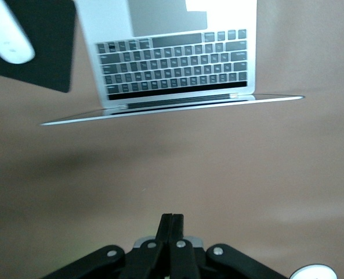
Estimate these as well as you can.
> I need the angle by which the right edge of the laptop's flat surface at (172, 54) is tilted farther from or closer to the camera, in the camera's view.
closer to the camera by 2°
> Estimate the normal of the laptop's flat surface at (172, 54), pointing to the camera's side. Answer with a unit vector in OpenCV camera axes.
x=-0.03, y=0.38, z=-0.93
